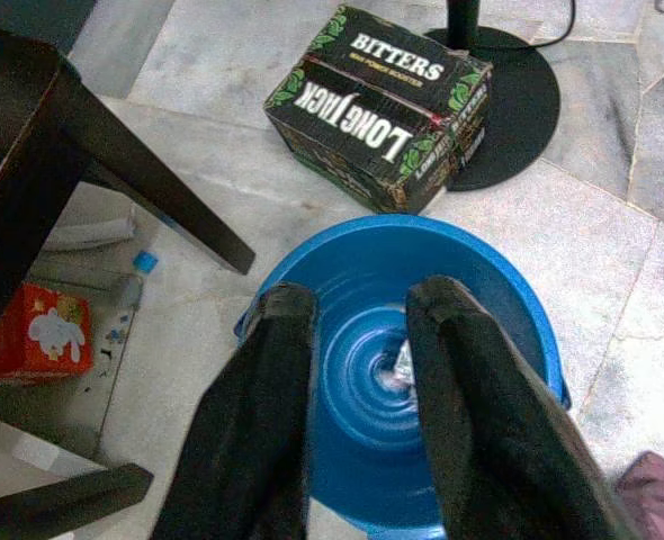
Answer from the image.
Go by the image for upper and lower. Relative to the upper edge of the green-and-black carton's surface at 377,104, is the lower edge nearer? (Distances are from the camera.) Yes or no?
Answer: yes
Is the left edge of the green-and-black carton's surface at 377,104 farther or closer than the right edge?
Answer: farther
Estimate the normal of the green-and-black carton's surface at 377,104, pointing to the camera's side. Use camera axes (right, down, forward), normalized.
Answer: (-0.27, -0.21, -0.94)
